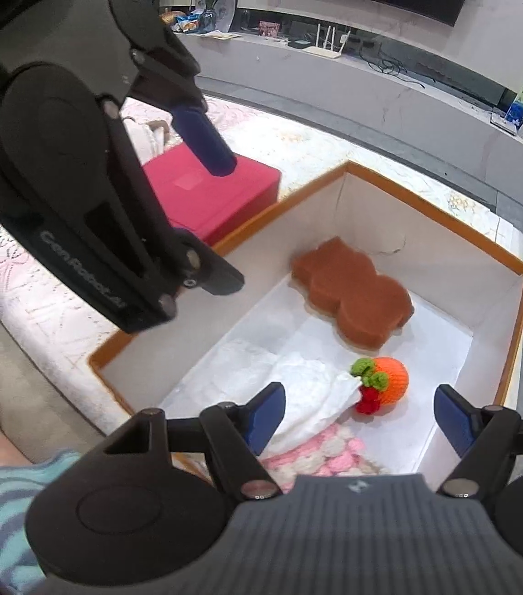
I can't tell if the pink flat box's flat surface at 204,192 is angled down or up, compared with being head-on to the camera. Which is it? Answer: Up.
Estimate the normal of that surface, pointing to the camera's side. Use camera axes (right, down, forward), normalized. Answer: x=0.04, y=-0.58, z=-0.81
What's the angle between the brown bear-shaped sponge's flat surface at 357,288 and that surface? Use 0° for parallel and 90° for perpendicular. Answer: 4 deg.
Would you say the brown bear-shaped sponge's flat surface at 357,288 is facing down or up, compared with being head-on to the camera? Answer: Up.
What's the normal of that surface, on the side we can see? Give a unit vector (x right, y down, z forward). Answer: x=-0.03, y=-0.59, z=-0.80
